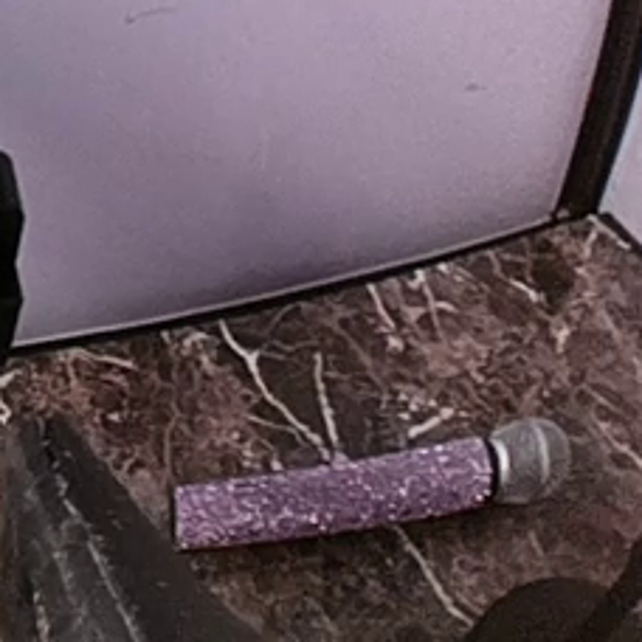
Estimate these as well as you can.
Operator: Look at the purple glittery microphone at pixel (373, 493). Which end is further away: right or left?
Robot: Right
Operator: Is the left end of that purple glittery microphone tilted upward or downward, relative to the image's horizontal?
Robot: Down
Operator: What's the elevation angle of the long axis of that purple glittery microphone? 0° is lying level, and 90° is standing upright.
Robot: 3 degrees
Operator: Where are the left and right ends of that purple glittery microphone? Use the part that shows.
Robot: (175, 517) and (570, 453)
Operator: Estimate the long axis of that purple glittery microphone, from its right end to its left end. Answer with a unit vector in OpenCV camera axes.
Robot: (-0.96, 0.09, -0.26)
